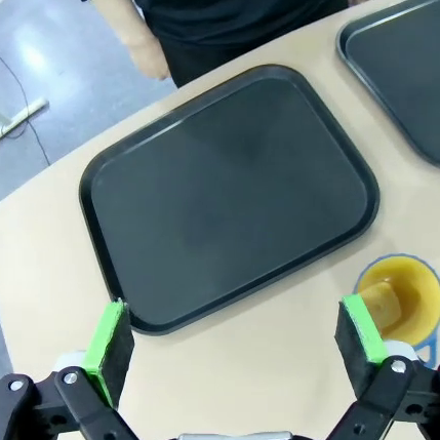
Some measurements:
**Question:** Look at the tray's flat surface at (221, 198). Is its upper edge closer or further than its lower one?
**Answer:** further

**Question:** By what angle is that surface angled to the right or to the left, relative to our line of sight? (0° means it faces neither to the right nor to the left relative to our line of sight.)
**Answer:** left by 15°

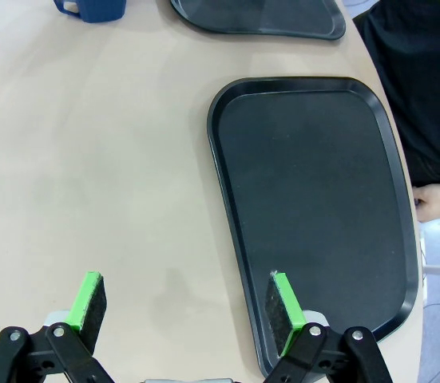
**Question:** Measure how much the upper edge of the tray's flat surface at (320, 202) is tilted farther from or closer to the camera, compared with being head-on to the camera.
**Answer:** farther by 7°

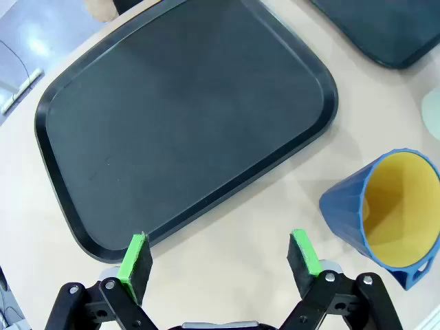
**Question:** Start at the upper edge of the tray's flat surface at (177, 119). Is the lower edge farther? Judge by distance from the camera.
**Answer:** no

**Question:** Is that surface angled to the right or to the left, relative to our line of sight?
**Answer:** left

